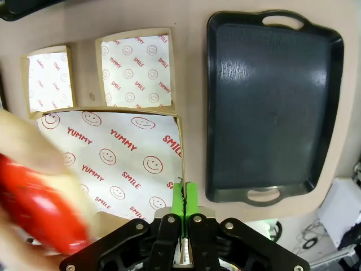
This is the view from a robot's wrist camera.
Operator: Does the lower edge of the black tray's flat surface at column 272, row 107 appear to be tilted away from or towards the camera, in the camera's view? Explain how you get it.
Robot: Normal (right, down, forward): [-0.02, 0.41, -0.91]
Result: Away from the camera
